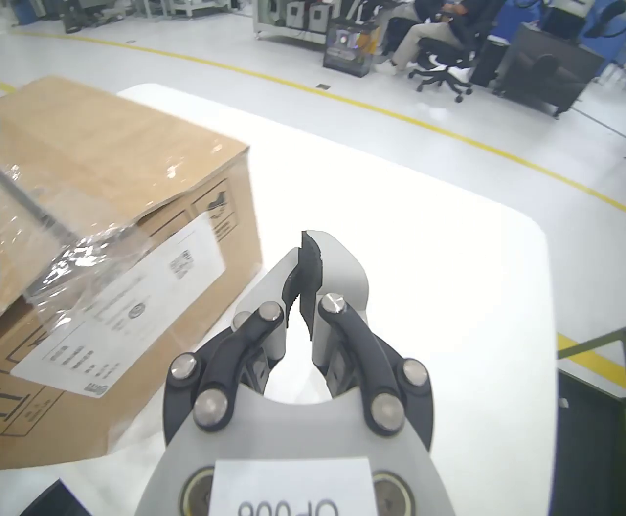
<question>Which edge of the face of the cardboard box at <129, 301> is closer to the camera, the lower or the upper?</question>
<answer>upper</answer>
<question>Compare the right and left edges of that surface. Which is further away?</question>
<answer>right</answer>
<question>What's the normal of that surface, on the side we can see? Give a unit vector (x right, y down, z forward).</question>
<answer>[0.86, 0.45, -0.24]</answer>
